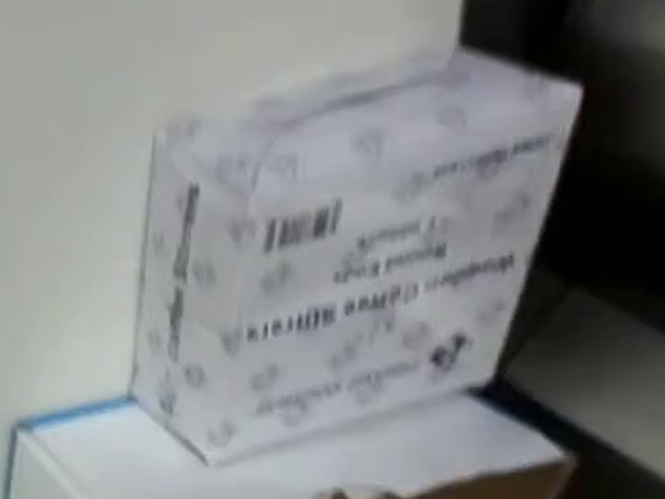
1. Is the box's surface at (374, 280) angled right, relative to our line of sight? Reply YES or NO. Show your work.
Normal (right, down, forward): (0.56, 0.43, -0.71)
Result: YES
